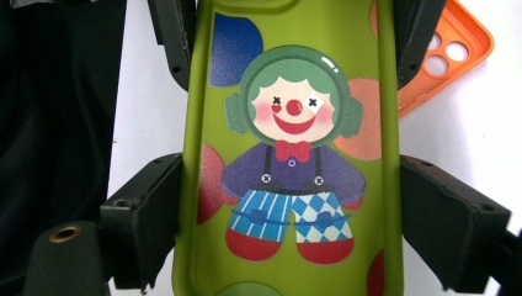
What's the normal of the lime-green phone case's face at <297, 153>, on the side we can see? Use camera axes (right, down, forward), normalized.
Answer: x=-0.02, y=-0.15, z=-0.99
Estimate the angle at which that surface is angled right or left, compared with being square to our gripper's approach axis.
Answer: left by 2 degrees
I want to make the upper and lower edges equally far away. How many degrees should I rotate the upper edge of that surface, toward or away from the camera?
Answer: turn it toward the camera by 7 degrees
